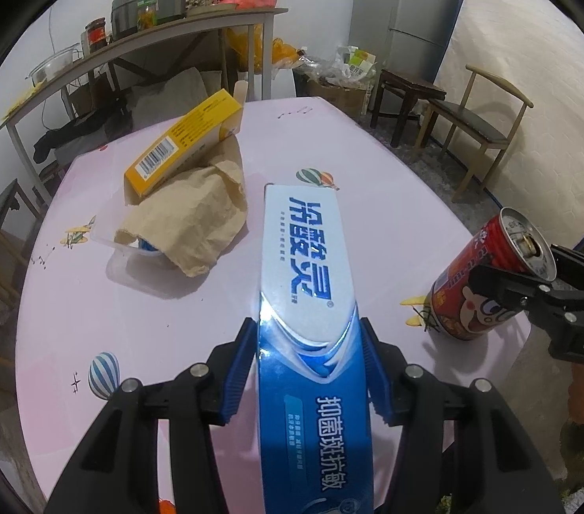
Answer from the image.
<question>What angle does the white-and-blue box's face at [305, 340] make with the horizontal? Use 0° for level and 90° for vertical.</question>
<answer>4°</answer>
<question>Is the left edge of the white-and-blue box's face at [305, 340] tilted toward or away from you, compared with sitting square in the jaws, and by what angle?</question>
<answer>toward by 6°</answer>
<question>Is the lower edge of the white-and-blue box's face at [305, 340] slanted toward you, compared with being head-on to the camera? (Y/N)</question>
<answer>Y</answer>
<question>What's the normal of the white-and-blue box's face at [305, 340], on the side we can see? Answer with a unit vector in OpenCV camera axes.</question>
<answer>(0.09, -0.55, -0.83)</answer>
